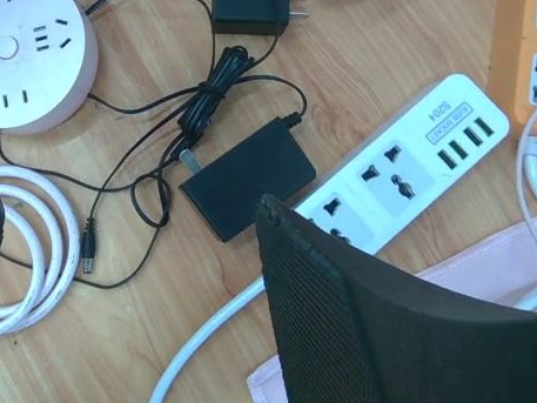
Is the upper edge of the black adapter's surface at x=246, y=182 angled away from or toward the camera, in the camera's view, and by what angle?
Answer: away from the camera by 3 degrees
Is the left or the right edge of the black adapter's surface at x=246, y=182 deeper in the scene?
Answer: the right edge
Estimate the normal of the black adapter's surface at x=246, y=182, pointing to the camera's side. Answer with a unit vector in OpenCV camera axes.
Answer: (0.25, -0.02, -0.97)
